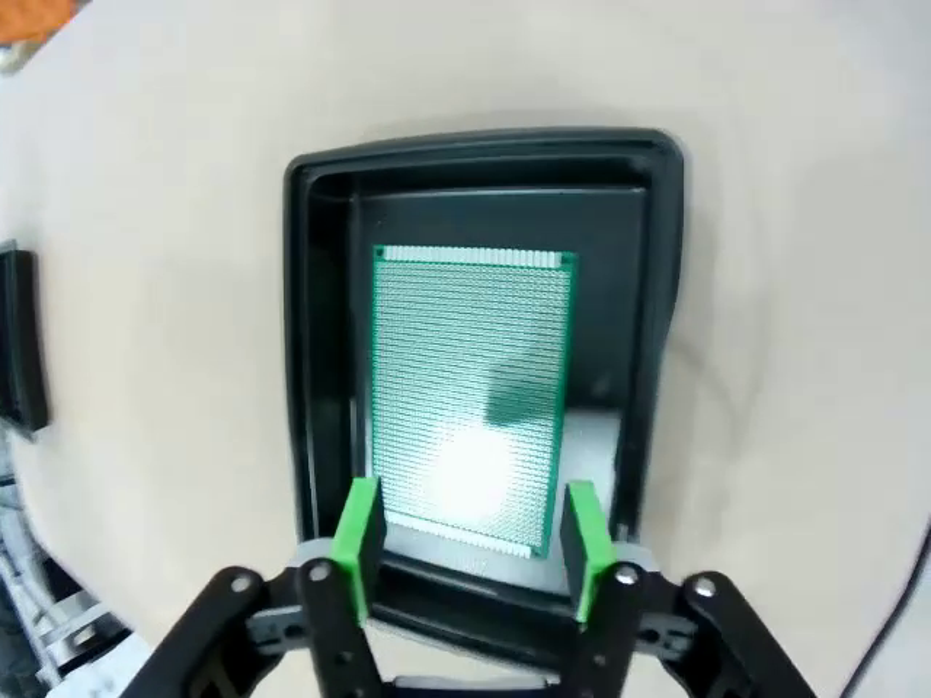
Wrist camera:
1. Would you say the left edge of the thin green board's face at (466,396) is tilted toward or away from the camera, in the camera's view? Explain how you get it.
Normal (right, down, forward): x=-0.40, y=0.17, z=-0.90
Result: Away from the camera
